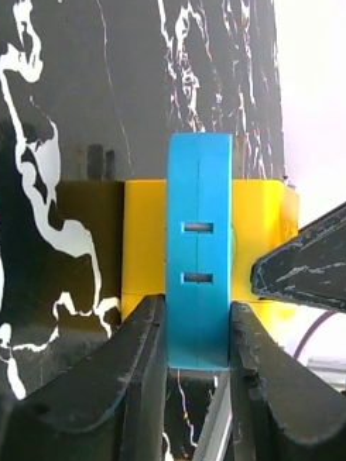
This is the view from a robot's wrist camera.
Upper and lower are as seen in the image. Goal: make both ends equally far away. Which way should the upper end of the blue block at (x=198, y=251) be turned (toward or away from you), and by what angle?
Turn it toward me by 1°
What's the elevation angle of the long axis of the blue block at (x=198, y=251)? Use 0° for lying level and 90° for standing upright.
3°
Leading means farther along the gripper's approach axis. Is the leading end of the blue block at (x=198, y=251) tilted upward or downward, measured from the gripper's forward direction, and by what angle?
Up by 39°
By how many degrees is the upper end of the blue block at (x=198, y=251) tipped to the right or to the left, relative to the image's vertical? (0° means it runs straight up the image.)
0°
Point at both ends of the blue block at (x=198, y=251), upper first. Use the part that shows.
(x=198, y=133) and (x=199, y=370)
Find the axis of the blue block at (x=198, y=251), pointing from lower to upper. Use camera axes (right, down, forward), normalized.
x=0.00, y=-1.00, z=0.05
